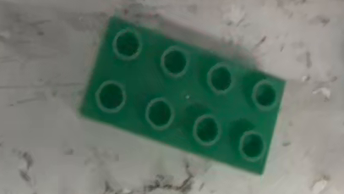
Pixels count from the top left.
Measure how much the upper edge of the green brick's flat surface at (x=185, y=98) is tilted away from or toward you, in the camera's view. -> 2° away
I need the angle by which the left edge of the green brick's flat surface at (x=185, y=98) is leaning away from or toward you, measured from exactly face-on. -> 12° toward
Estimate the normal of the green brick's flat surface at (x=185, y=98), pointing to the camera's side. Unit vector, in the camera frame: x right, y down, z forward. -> x=0.19, y=-0.04, z=-0.98
